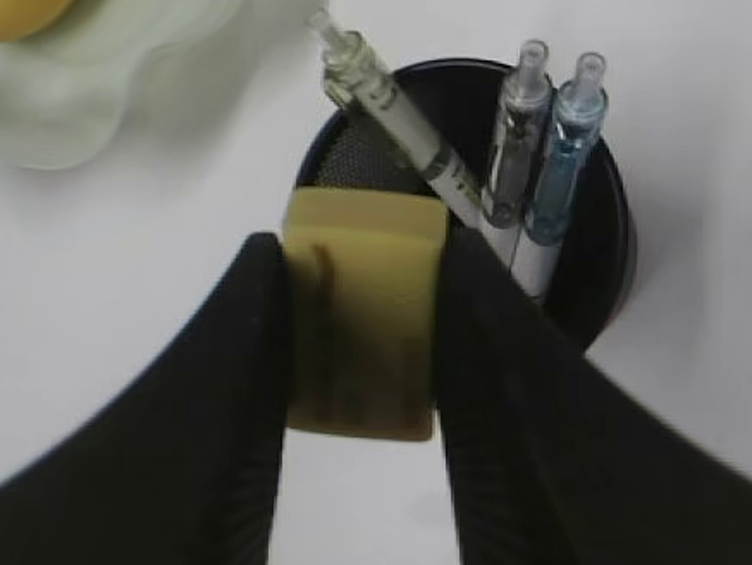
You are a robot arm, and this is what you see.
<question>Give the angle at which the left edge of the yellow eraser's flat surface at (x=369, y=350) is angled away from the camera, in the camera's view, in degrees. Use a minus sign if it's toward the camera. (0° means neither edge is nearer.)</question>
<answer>5</answer>
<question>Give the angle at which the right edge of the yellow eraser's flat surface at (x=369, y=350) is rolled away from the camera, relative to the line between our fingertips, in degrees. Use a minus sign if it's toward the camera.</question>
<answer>-5</answer>
